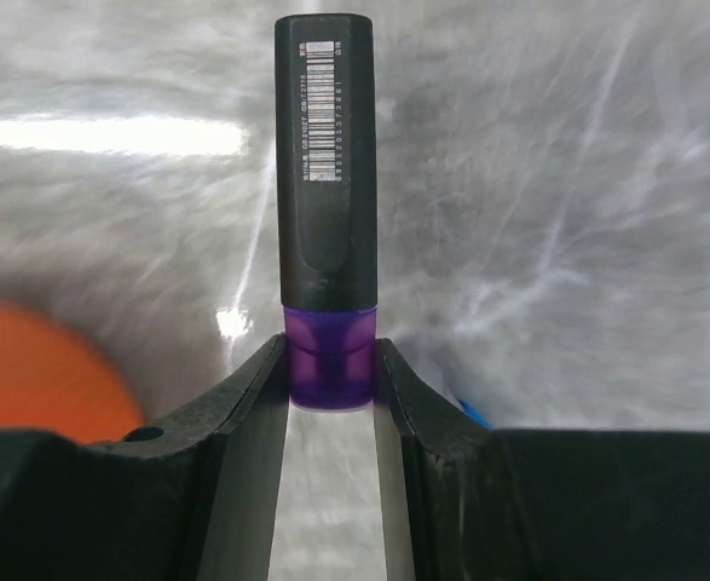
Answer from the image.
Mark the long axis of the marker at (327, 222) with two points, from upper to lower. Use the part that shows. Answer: (324, 15) and (331, 410)
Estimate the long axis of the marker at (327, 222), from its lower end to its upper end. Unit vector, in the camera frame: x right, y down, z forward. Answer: (-0.01, -0.98, -0.21)
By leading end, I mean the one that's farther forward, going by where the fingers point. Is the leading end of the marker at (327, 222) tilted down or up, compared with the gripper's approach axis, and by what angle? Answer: 52 degrees up
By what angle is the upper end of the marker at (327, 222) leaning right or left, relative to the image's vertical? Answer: 1 degree left
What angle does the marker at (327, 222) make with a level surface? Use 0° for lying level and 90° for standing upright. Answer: 7 degrees
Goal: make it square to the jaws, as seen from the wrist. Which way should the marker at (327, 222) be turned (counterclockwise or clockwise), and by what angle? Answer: 0 degrees
